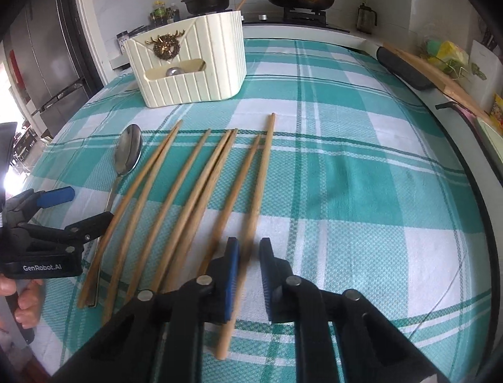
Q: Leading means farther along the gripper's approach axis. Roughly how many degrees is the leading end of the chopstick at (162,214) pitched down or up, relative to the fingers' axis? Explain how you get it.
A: Ends: upper (209,128); lower (126,304)
Axis, lower to upper (right, down, forward): [0.23, -0.80, 0.55]
Fingers: [-0.02, -0.25, 0.97]
Result: 41 degrees up
